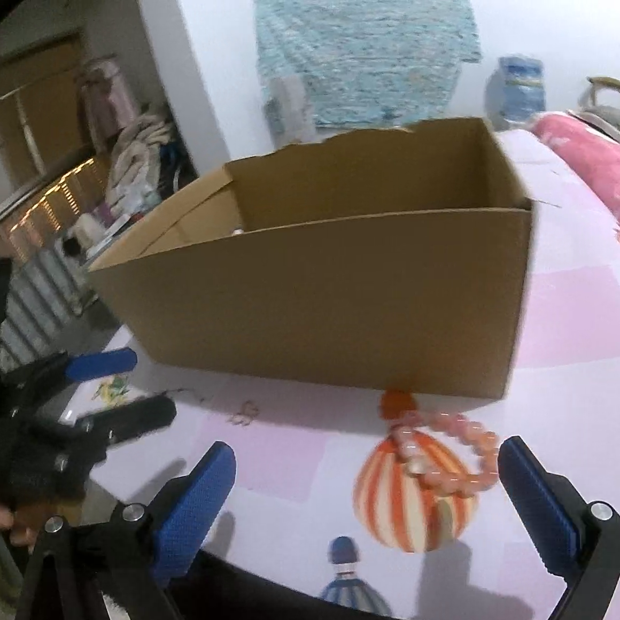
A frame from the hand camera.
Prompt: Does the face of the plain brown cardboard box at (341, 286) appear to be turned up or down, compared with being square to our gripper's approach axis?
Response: Down

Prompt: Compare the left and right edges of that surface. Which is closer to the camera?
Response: Right

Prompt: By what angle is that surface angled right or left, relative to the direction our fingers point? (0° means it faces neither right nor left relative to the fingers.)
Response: 18 deg left

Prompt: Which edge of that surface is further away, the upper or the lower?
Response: Lower

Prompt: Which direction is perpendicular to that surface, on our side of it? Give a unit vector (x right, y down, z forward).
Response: x=-0.34, y=0.70, z=-0.62

